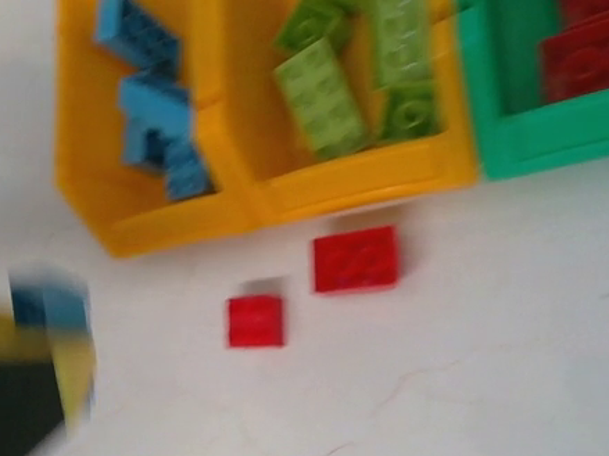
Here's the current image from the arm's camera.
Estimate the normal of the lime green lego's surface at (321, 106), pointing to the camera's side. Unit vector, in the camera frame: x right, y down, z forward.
(-0.28, 0.11, -0.95)

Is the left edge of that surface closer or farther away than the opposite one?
farther away

